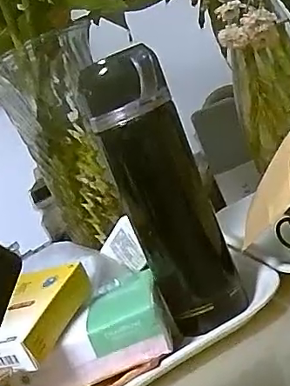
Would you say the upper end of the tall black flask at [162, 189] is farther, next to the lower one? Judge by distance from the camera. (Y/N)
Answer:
N
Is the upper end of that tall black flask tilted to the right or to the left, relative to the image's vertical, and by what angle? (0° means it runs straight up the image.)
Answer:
20° left
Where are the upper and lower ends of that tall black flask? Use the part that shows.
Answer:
[115, 53] and [216, 327]
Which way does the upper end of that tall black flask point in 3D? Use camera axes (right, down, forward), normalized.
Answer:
[-0.38, -0.90, -0.20]
